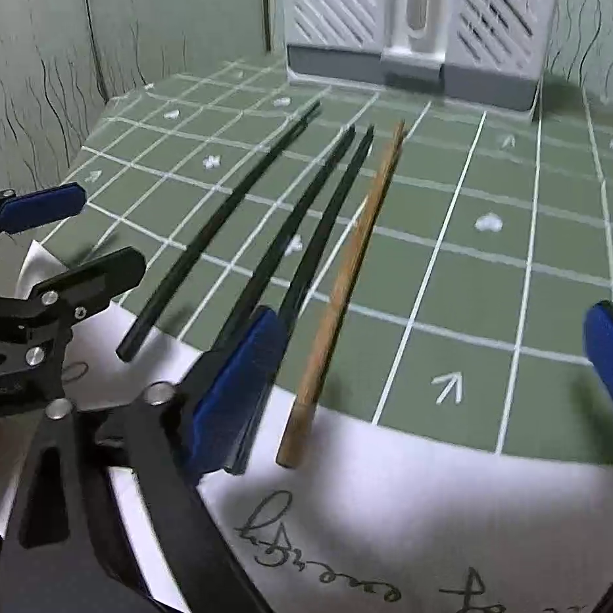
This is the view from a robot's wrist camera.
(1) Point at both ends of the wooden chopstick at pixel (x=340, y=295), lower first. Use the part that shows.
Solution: (x=286, y=468) and (x=403, y=122)
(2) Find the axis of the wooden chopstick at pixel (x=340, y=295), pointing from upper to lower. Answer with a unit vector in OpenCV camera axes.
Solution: (-0.32, 0.80, -0.51)
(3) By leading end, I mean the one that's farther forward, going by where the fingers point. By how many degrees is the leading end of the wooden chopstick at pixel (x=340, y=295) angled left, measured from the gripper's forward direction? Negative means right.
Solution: -8
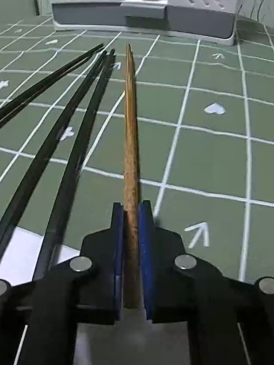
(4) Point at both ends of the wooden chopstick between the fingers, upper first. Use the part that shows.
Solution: (x=129, y=44) and (x=132, y=307)
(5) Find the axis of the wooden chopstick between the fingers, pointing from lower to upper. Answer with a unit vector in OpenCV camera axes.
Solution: (-0.02, -0.77, 0.64)
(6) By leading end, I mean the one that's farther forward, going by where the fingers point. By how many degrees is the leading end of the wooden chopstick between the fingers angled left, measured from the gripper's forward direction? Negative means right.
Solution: 0
